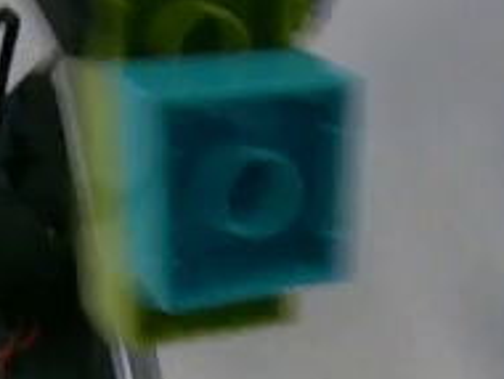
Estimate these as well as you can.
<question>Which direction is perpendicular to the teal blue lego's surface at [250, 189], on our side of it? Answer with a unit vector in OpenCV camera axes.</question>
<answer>x=0.30, y=0.28, z=-0.91</answer>
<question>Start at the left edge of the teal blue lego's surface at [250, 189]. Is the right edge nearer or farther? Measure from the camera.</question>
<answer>farther</answer>
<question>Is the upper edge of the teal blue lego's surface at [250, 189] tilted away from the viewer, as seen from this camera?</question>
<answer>no</answer>
